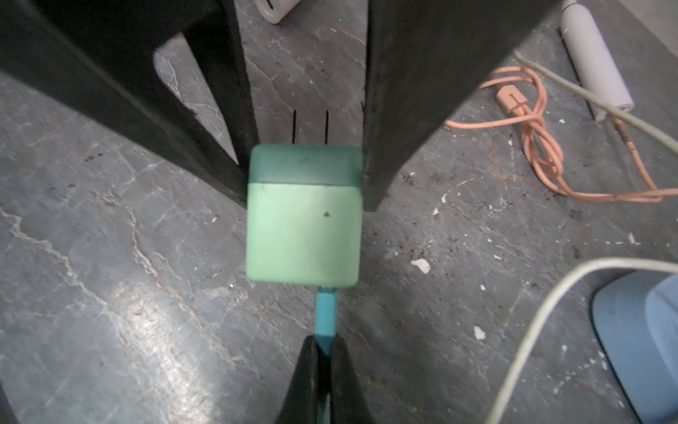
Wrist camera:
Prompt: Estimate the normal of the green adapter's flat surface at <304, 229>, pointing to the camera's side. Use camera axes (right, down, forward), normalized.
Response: (0.04, 0.02, -1.00)

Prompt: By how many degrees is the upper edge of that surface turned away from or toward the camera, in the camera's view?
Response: Toward the camera by 5°.

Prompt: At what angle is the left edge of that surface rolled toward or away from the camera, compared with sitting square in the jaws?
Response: Away from the camera by 1°.

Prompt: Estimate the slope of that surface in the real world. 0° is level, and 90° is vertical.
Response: 24°.

